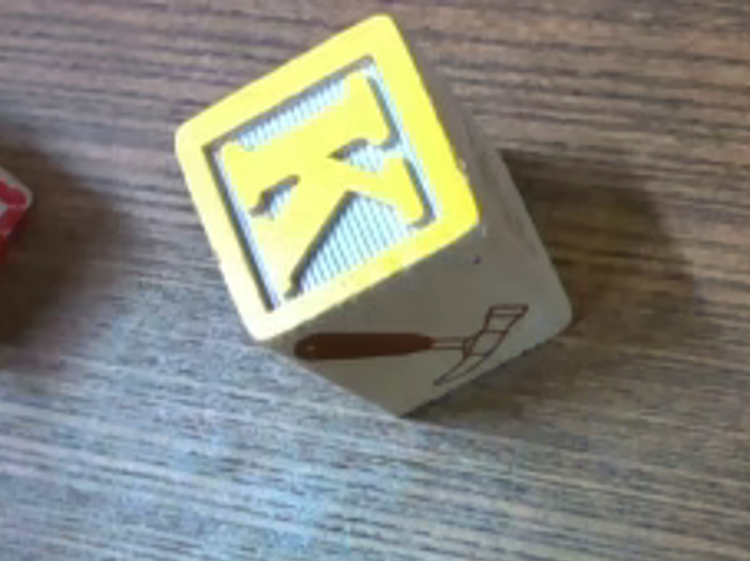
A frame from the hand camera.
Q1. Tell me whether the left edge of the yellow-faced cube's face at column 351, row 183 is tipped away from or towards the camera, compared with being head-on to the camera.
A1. Away.

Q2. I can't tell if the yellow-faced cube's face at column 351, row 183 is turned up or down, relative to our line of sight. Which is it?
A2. Up.

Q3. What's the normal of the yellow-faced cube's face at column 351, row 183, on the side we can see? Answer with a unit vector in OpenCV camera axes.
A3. (-0.47, -0.35, -0.81)

